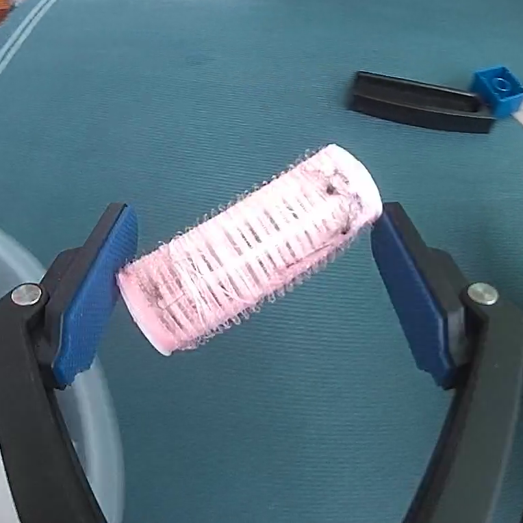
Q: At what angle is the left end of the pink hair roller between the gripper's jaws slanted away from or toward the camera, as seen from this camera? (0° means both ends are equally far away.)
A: 11° toward
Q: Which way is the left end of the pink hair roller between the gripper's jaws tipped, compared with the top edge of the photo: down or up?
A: down
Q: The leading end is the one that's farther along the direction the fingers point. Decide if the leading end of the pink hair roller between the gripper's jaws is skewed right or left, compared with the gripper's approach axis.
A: right
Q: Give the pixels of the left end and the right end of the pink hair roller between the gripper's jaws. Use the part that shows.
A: (136, 324) and (366, 169)
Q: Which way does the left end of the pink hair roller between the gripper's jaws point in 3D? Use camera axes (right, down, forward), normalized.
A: x=-0.81, y=0.57, z=-0.17
